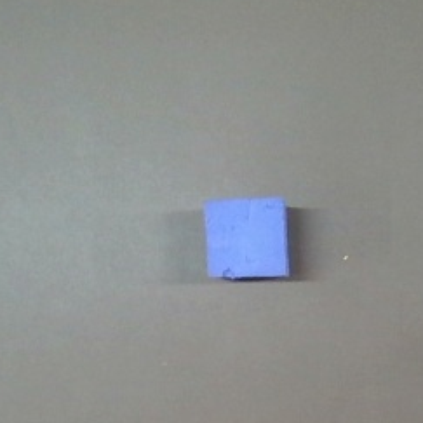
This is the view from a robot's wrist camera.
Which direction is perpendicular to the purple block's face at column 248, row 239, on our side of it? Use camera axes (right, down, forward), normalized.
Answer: [-0.11, -0.08, -0.99]
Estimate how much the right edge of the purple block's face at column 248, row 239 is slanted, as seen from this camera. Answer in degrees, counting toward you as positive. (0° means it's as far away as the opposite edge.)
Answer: 4
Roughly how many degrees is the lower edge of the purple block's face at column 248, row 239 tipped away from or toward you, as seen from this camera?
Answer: toward me by 3 degrees
